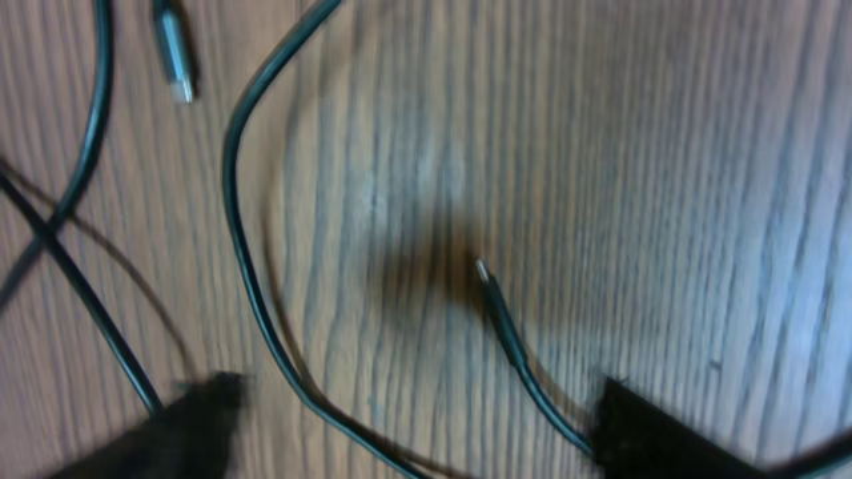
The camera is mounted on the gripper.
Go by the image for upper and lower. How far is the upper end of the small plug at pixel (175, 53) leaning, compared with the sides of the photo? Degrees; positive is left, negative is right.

13

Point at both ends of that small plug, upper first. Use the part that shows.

(162, 0) and (186, 102)

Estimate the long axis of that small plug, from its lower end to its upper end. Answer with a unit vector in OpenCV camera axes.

x=-0.11, y=-0.96, z=-0.27

